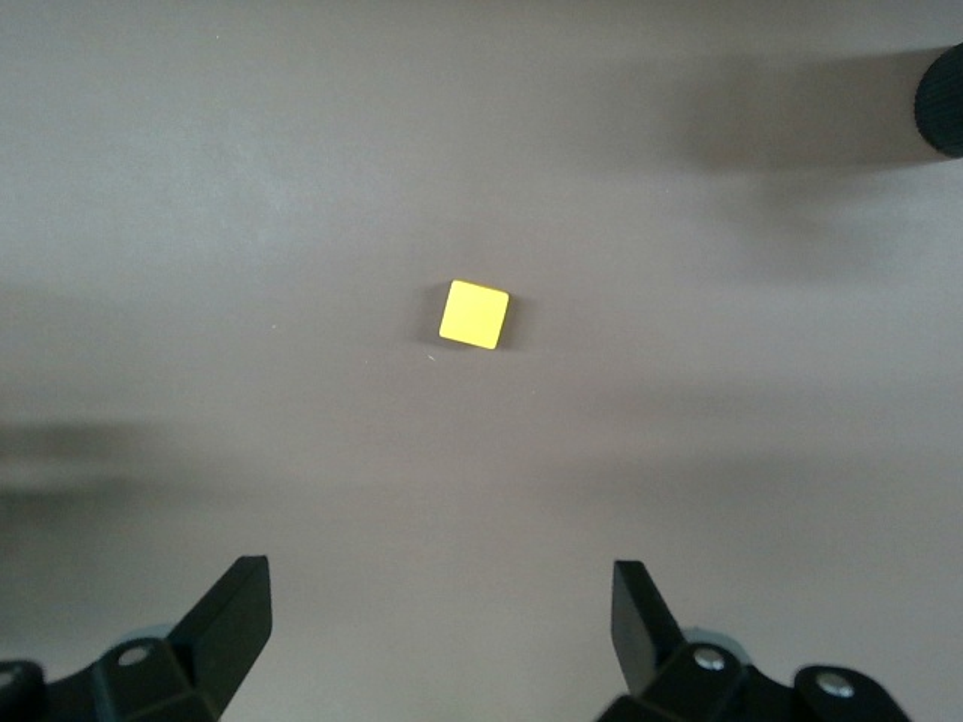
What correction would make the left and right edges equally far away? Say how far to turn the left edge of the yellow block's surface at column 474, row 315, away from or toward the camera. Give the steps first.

Normal (right, down, forward): [0.03, 0.19, -0.98]
Result: Turn it away from the camera by 1°.

